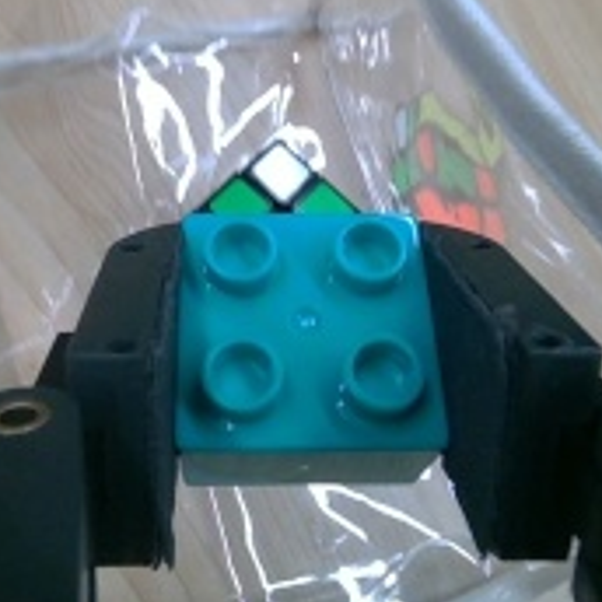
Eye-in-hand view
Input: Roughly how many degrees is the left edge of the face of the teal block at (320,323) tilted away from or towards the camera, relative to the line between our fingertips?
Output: Towards by 1°.
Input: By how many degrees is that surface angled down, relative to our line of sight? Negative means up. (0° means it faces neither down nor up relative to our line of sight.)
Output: -25
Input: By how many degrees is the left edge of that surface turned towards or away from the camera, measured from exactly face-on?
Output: Towards by 7°.
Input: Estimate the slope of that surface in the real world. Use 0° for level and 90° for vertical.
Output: 14°.
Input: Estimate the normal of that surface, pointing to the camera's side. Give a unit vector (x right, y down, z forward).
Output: [0.09, -0.45, -0.89]
